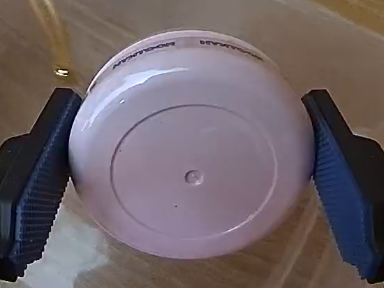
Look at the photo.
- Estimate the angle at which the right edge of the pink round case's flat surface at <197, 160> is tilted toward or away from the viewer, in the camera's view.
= 6° away from the viewer
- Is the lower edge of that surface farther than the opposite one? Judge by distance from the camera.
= yep
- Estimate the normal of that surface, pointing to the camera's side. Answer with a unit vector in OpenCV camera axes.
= x=0.08, y=0.46, z=-0.89
